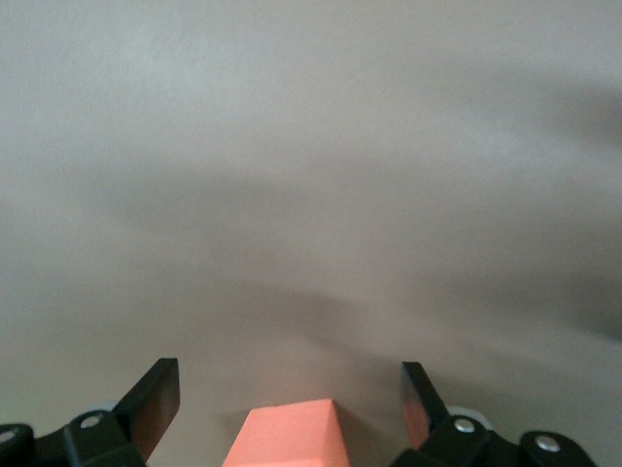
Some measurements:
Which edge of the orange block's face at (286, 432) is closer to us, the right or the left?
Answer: the right edge
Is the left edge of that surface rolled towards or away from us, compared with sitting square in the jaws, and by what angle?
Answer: away from us by 11 degrees
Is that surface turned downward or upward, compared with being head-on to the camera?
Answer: upward
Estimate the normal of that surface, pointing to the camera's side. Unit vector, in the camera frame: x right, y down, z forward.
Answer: [-0.22, -0.97, -0.10]
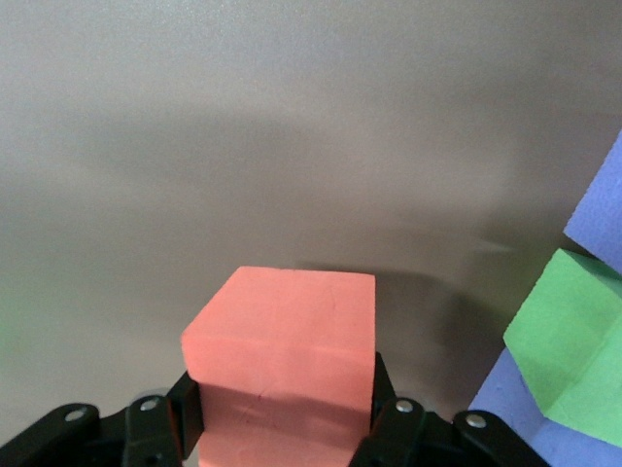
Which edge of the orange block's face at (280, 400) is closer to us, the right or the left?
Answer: the right edge
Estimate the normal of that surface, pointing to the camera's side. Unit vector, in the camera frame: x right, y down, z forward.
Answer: [-0.14, 0.32, -0.94]
